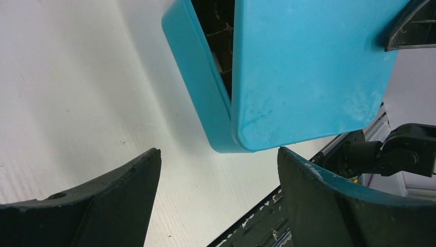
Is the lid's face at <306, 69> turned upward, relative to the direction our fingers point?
yes
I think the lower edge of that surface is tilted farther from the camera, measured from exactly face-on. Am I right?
yes
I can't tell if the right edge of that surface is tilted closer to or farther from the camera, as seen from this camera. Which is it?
farther
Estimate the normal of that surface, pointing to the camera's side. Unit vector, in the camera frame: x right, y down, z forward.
(0.32, 0.31, -0.89)
